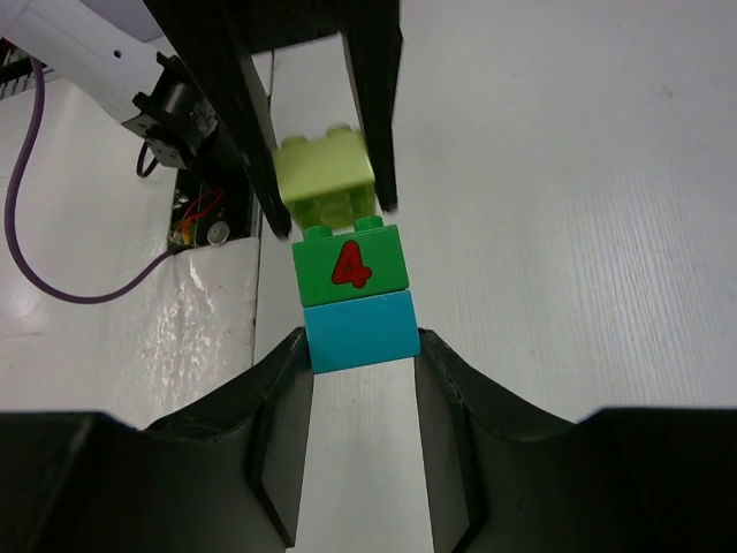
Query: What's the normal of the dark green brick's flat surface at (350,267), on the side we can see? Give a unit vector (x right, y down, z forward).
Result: [0.02, -0.13, -0.99]
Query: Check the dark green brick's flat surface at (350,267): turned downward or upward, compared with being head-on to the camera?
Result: up
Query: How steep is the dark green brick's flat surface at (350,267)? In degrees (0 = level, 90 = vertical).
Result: 25°
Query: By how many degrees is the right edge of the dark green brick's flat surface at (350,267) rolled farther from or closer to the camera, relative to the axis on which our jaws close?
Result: farther by 2°
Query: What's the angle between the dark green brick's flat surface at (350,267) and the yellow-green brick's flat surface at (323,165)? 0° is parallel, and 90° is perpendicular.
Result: 4°
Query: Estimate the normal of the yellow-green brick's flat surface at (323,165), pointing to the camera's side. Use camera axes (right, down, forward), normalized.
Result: [-0.04, -0.15, -0.99]
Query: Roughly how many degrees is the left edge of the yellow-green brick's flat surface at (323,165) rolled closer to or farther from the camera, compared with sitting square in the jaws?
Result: farther by 2°
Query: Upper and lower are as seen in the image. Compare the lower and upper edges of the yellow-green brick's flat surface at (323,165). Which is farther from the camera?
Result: upper
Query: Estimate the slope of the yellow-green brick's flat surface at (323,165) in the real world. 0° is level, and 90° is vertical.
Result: 21°
